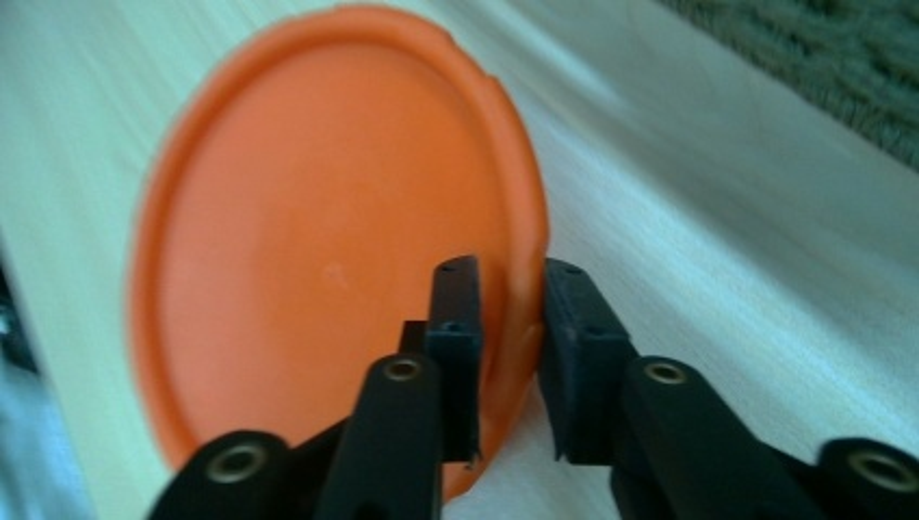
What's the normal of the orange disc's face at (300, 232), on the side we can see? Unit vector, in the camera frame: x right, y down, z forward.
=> x=-0.35, y=-0.10, z=-0.93
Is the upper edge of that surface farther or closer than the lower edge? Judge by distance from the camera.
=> farther
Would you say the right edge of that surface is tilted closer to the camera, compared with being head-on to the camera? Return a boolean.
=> true
